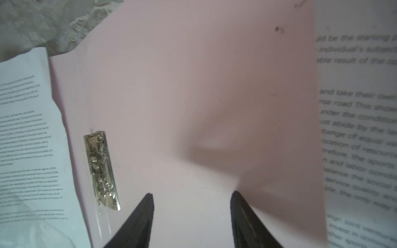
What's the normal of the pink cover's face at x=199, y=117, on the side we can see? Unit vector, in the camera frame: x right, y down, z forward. [-0.31, 0.18, -0.94]
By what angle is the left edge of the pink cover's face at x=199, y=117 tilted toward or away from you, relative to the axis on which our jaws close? 22 degrees away
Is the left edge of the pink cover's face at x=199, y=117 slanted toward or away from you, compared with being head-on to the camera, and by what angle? 18 degrees away
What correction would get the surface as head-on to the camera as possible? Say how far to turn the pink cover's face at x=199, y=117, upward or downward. turn it 8 degrees up
